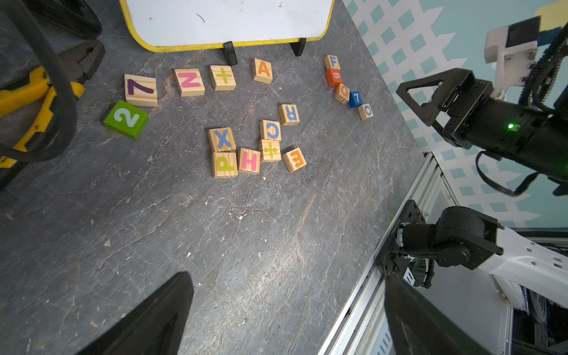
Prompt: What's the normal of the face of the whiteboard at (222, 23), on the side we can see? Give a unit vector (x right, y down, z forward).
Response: [0.67, 0.60, -0.44]

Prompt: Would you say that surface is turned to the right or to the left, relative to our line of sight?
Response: To the right

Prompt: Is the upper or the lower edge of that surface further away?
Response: The lower edge

